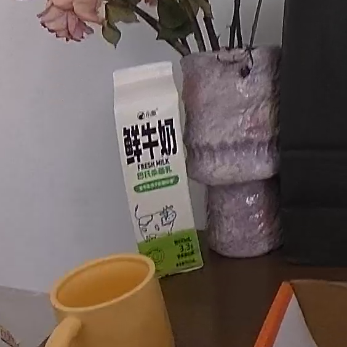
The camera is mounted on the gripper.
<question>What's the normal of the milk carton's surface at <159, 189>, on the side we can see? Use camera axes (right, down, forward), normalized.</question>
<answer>(0.10, 0.17, -0.98)</answer>
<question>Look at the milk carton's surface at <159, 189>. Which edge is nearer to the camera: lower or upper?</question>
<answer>Upper</answer>
